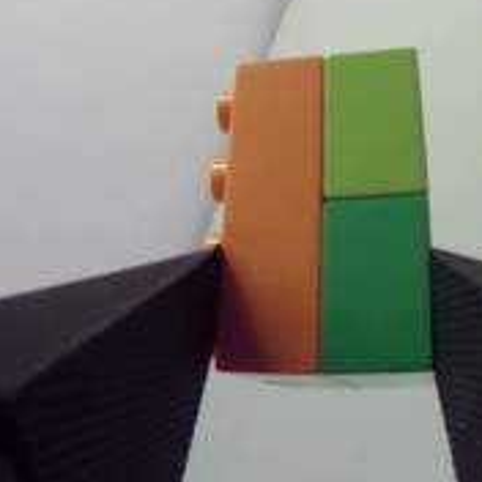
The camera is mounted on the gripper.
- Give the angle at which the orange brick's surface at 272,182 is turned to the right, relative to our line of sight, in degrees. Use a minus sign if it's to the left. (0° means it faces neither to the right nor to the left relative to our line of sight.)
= -14
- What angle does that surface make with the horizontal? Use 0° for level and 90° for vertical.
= 50 degrees
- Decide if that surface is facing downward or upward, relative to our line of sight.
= up
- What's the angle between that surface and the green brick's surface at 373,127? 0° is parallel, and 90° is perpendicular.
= 0 degrees
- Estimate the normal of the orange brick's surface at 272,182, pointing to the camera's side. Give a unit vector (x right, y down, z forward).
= (-0.28, -0.20, -0.94)
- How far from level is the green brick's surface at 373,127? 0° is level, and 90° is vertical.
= 50 degrees
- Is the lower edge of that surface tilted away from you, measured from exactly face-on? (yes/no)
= no
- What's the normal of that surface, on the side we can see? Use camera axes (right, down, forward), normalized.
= (-0.28, -0.20, -0.94)
